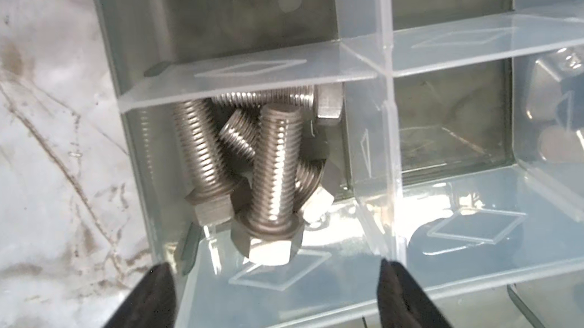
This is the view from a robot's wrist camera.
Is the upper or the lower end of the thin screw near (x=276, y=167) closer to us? upper
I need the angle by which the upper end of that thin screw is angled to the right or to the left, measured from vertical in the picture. right by 6 degrees
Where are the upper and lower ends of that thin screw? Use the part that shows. (x=283, y=103) and (x=269, y=235)
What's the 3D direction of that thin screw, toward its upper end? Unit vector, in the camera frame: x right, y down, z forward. x=0.12, y=-0.95, z=-0.28
